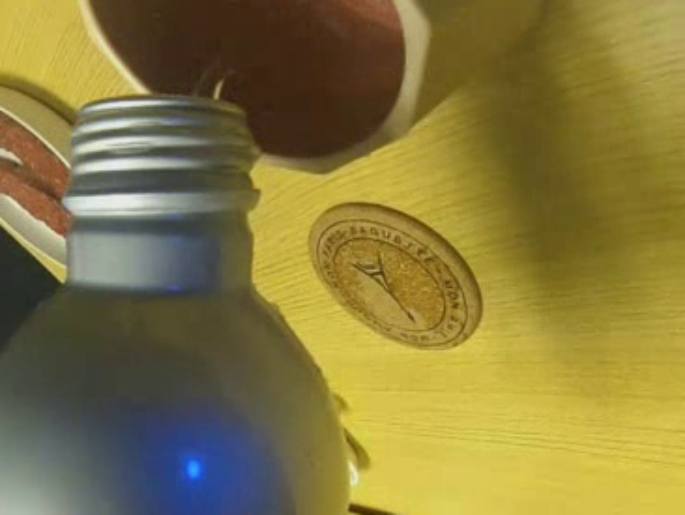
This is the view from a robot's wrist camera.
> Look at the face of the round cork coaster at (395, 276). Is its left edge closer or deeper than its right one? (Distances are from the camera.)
deeper
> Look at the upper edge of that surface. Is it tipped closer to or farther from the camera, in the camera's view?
closer
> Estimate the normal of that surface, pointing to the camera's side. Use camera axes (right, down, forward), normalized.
(-0.58, 0.53, -0.62)
